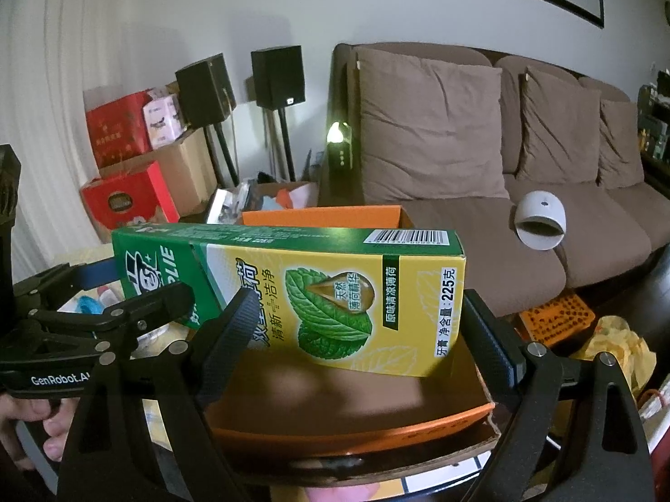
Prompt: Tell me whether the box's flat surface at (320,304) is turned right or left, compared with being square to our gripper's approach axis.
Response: Left

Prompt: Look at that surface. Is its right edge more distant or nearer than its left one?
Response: Nearer

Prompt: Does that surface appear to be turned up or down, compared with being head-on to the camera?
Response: Down

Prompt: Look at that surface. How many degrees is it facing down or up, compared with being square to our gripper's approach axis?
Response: Up by 4°

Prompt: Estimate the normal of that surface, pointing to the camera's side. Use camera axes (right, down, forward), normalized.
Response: [-0.32, 0.31, -0.90]

